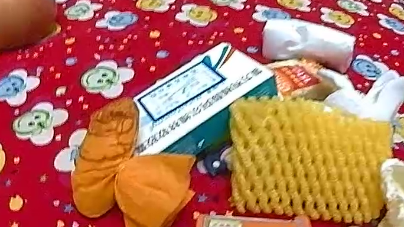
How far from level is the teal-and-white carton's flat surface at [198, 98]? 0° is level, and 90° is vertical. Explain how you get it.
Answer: Normal (right, down, forward): (-0.25, -0.69, -0.67)
Up: (0.04, -0.72, -0.69)
Result: 17 degrees.
